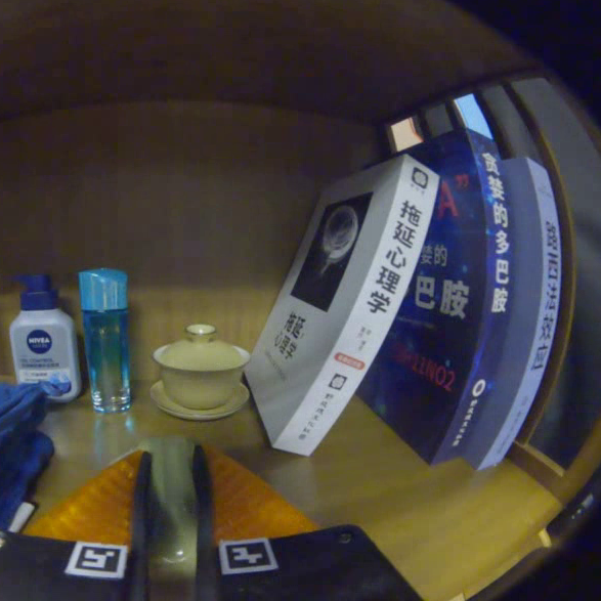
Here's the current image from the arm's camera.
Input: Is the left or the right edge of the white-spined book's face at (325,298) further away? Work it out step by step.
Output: Normal (right, down, forward): [-0.86, -0.36, -0.35]
Result: the left edge
